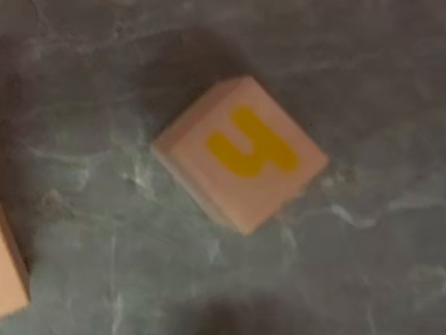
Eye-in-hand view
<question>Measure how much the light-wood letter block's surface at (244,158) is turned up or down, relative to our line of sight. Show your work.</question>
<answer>Normal (right, down, forward): (0.31, 0.05, -0.95)
Result: 2° down.</answer>
